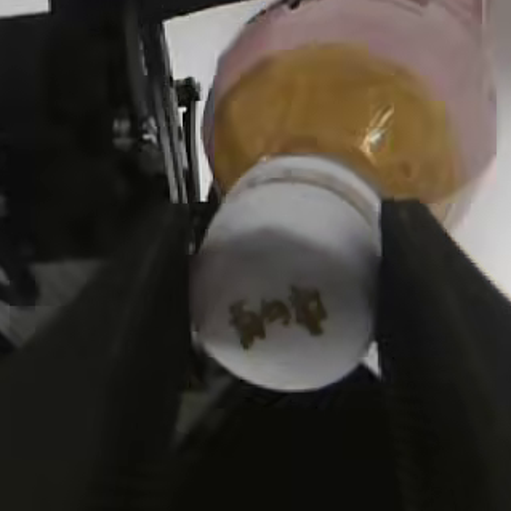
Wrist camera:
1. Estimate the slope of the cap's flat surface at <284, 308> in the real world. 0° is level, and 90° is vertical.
20°
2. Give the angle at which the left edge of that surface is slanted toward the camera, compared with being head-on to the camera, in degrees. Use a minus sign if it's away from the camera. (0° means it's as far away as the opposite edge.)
-10
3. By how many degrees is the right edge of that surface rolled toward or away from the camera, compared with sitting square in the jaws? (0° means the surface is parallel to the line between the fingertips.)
10° toward
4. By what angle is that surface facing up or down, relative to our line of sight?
24° down
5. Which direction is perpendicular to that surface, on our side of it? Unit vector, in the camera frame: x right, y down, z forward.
(-0.19, 0.35, -0.92)
